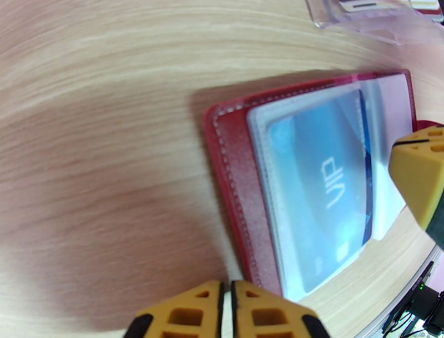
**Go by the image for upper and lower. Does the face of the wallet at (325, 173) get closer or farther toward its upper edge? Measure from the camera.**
closer

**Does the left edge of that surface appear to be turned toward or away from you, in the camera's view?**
toward

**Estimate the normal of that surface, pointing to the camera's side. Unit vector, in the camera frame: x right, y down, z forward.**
x=0.36, y=0.18, z=-0.91

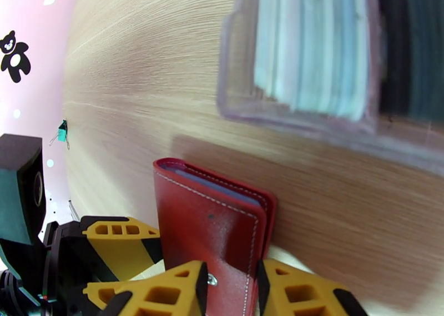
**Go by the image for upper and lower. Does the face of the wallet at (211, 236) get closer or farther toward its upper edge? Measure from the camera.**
closer

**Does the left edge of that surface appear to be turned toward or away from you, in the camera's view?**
away

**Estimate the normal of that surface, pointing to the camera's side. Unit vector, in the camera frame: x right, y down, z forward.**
x=-0.66, y=0.20, z=-0.72

